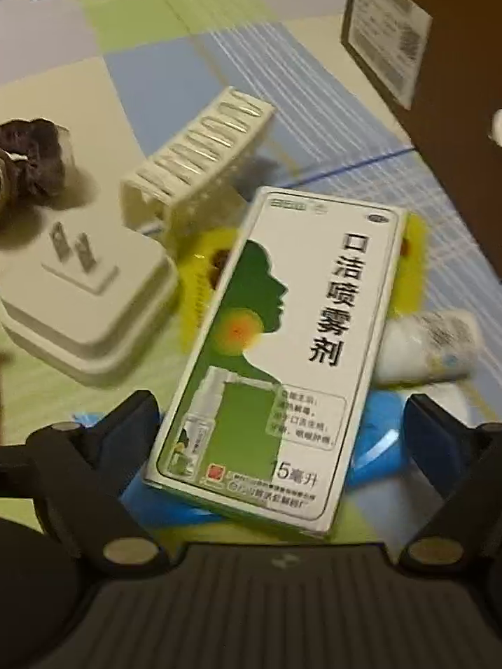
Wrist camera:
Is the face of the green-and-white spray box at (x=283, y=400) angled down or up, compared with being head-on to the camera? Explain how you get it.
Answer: Normal (right, down, forward): x=-0.13, y=-0.40, z=-0.91
Result: Up.
